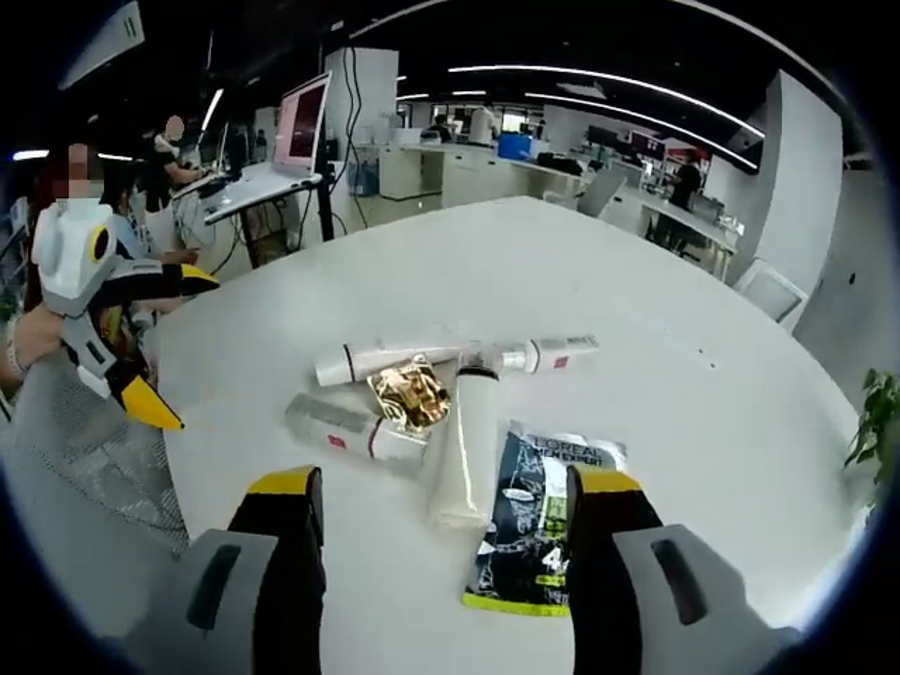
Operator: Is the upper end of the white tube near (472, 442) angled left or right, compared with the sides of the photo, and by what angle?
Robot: 6° right.
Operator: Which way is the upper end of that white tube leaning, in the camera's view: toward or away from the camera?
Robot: Away from the camera.
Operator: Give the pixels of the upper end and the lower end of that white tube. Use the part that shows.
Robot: (479, 353) and (462, 529)
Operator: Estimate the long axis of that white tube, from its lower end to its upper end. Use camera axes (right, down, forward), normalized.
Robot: x=0.12, y=-0.64, z=0.76
